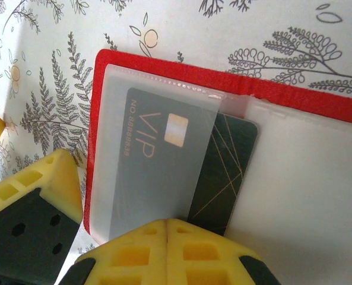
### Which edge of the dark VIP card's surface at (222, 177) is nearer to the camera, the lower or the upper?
the upper edge

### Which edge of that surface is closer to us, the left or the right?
the right edge

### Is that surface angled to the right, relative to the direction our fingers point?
no

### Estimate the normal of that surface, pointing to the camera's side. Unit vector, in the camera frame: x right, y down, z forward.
(-0.49, 0.21, -0.85)

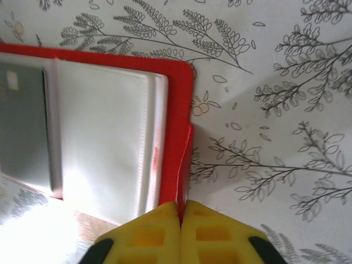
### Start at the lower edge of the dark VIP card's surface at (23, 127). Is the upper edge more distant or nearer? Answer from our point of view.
nearer

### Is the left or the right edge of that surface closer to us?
the right edge

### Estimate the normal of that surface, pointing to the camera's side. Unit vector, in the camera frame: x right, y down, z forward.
(-0.39, 0.22, -0.89)

